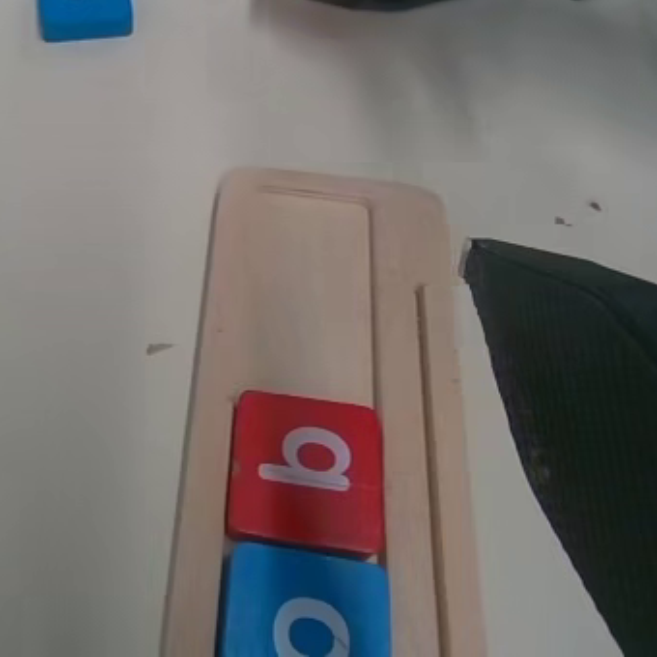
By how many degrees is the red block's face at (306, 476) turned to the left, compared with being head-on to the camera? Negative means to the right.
-15
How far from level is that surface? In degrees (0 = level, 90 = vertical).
6 degrees
